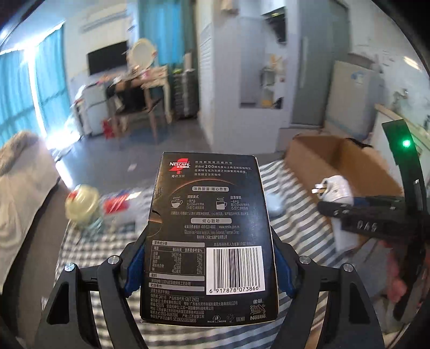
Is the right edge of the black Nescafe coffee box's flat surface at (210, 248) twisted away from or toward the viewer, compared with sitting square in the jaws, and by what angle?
away from the viewer by 1°

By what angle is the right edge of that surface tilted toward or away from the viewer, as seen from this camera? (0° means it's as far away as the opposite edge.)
away from the viewer by 3°

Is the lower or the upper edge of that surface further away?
the upper edge

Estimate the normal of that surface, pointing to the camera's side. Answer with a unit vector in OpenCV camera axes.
(0.07, -0.62, -0.78)

